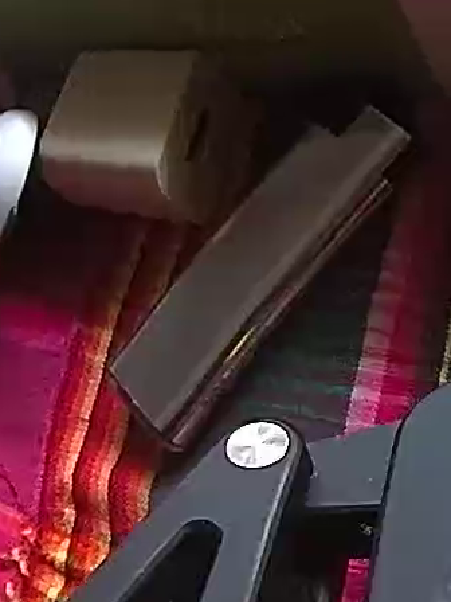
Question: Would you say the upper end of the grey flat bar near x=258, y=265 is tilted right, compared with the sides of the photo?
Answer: Yep.

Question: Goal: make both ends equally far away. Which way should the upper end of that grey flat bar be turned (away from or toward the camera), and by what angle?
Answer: Turn it away from the camera by 2 degrees.

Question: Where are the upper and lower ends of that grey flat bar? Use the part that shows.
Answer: x=385, y=111 and x=140, y=422

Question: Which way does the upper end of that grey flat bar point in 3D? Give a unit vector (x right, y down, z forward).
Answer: (0.64, -0.76, -0.09)

